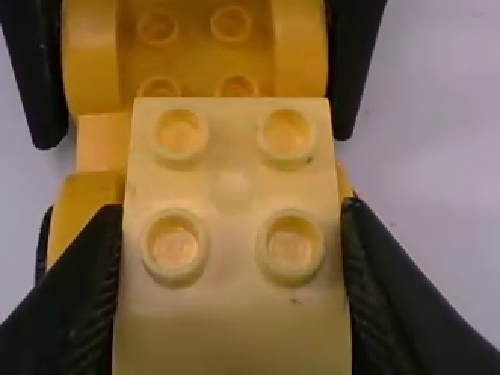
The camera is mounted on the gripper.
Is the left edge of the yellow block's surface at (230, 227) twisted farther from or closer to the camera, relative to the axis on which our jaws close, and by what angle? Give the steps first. Normal (right, down, forward): x=0.06, y=-0.24, z=-0.97
Line between the fingertips: x=1.00, y=-0.01, z=0.02
Result: closer by 2°
